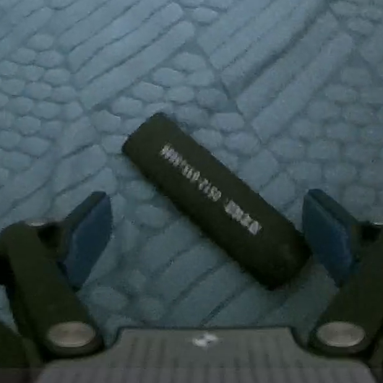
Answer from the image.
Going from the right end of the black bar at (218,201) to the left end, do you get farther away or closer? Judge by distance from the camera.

Farther away

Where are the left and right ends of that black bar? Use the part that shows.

(138,126) and (299,273)

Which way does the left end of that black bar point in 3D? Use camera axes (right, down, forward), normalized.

(-0.70, -0.66, 0.26)

